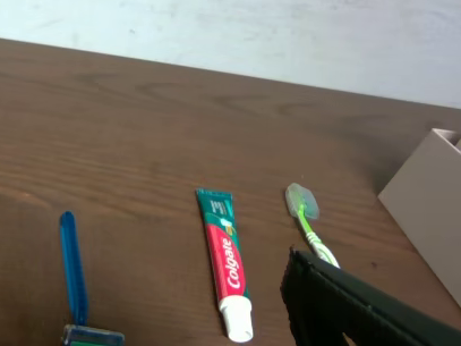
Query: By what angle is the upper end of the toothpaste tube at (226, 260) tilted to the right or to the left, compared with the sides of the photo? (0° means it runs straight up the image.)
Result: Left by 9 degrees.
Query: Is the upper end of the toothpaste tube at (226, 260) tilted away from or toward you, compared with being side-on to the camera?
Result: Away.
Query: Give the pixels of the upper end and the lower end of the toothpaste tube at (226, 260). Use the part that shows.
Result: (215, 187) and (239, 342)
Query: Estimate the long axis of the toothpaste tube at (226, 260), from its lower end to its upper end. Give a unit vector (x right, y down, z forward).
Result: (-0.13, -0.65, 0.75)
